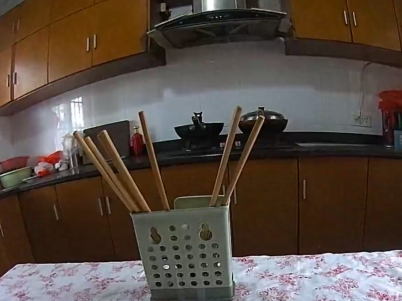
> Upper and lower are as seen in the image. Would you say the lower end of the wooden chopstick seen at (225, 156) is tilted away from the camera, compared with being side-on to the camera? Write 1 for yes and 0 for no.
1
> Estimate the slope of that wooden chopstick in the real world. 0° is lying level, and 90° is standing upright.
65 degrees
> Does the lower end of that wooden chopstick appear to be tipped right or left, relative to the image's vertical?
left
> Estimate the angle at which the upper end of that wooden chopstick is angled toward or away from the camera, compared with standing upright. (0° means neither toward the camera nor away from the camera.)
toward by 19 degrees
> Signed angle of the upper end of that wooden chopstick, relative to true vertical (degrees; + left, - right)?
-18
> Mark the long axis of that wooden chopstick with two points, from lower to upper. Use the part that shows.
(212, 206) and (239, 106)
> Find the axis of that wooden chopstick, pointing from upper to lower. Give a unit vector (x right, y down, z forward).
x=-0.19, y=0.91, z=0.37
